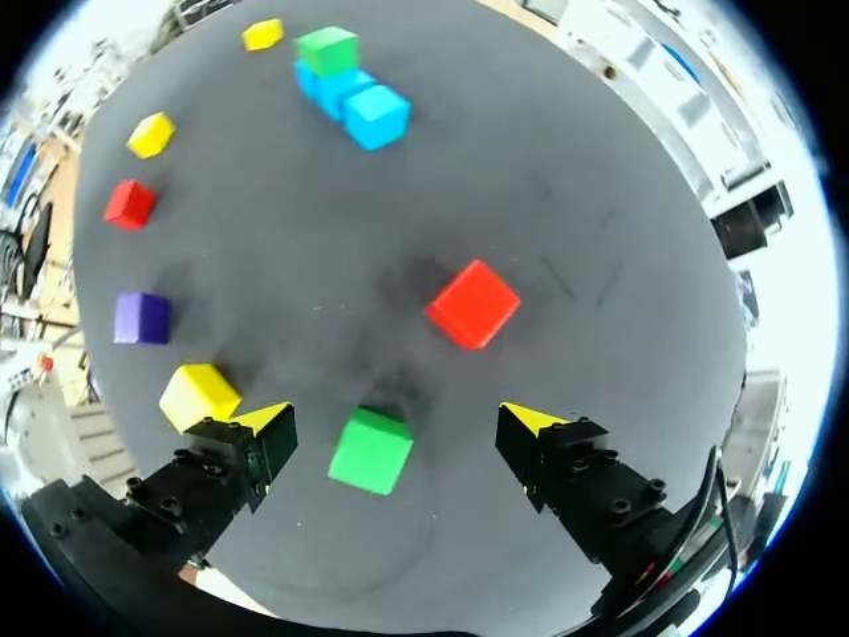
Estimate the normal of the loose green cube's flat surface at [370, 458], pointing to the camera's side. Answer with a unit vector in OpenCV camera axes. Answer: [0.15, -0.10, -0.98]
